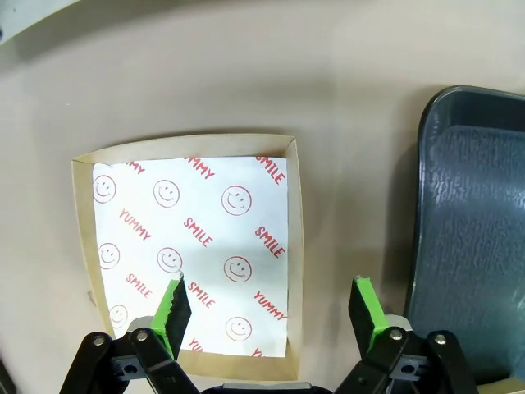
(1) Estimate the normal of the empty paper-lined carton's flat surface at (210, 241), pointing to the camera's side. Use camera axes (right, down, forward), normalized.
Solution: [-0.13, 0.16, -0.98]
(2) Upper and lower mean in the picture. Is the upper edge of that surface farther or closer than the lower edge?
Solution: Closer.
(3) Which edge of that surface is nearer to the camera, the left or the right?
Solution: Right.
